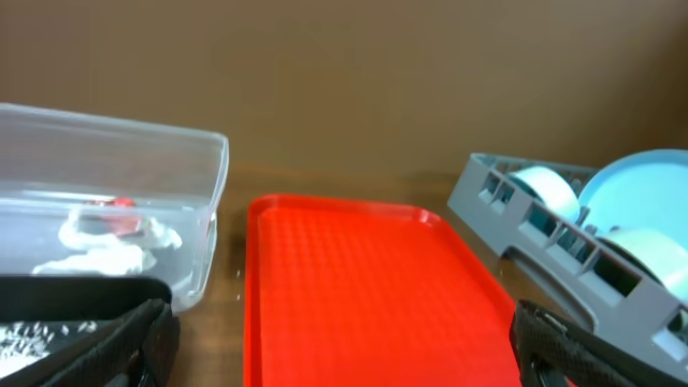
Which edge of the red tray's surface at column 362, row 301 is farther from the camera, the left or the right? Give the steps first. Normal (right, down, forward): [0.22, -0.87, -0.45]
Result: The right edge.
